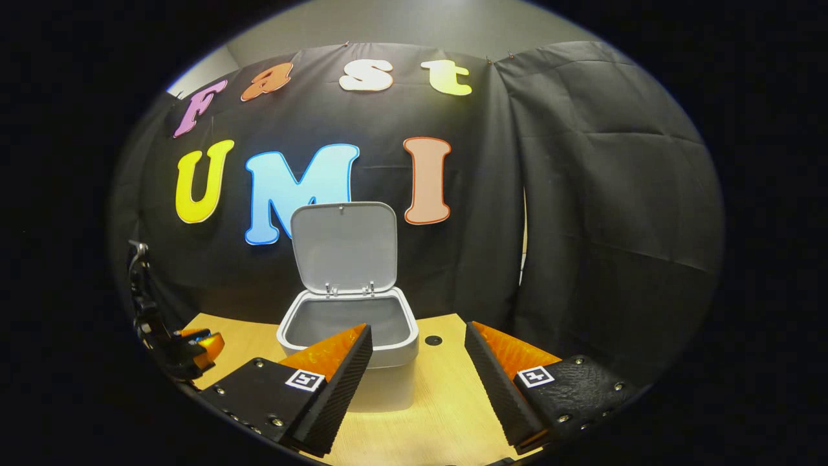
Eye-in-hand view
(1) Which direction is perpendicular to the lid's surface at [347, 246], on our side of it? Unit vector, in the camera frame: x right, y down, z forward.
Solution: x=0.22, y=0.31, z=-0.92
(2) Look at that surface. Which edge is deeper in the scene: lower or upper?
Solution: lower
